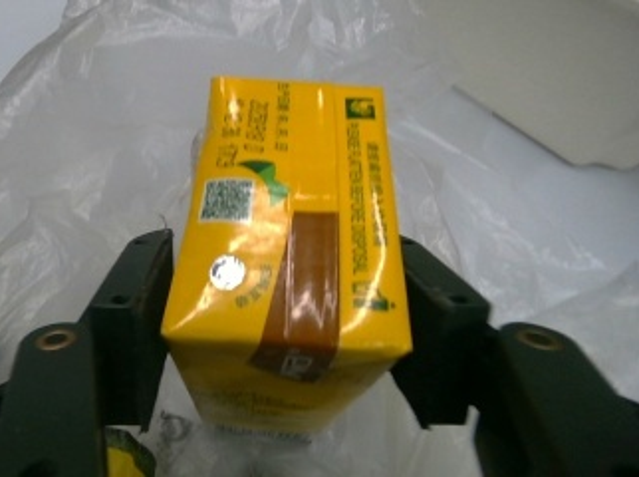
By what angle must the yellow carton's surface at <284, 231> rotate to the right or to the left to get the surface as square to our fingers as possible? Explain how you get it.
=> Normal (right, down, forward): x=0.19, y=-0.42, z=-0.88
Fingers: x=-0.20, y=-0.30, z=0.93
Result: 0°
